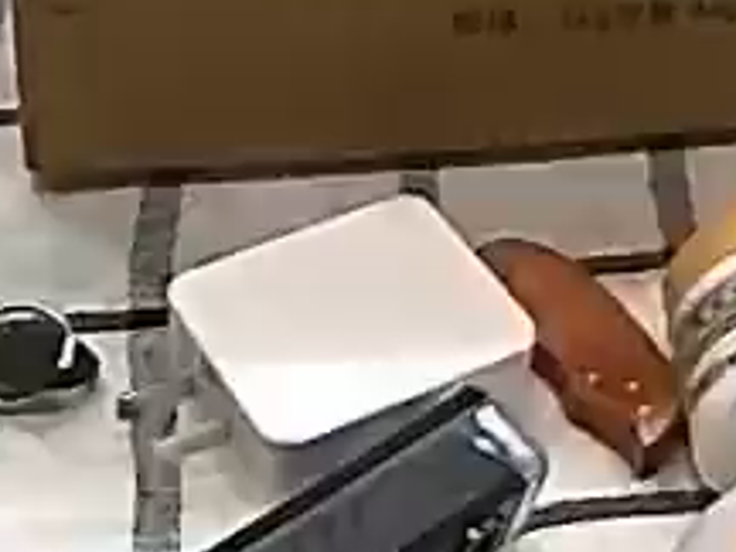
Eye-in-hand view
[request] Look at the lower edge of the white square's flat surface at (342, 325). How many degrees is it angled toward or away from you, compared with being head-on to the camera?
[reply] toward by 43 deg
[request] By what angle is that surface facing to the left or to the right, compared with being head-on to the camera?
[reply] right by 4 deg
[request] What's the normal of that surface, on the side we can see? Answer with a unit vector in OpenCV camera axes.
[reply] [0.06, -0.69, -0.72]
